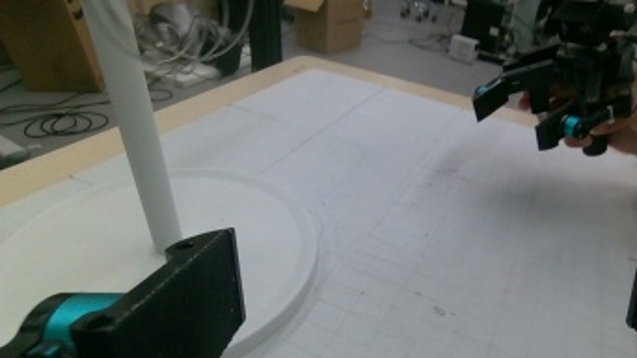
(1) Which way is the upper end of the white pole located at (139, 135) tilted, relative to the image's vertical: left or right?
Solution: left
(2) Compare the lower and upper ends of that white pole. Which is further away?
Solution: lower
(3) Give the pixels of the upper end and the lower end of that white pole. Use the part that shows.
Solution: (104, 0) and (168, 251)
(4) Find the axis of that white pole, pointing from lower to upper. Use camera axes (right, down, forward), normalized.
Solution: (0.02, -0.87, -0.48)
